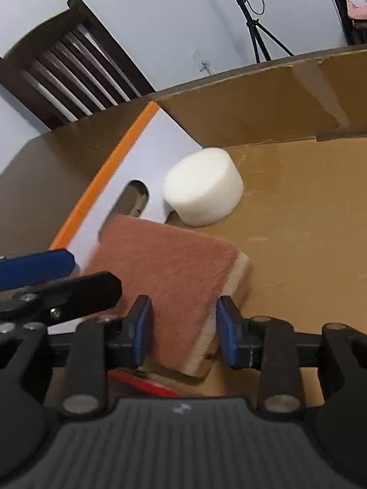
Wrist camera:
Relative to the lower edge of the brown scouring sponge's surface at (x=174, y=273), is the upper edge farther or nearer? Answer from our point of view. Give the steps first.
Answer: Normal (right, down, forward): [-0.46, -0.46, -0.76]
Result: Farther.
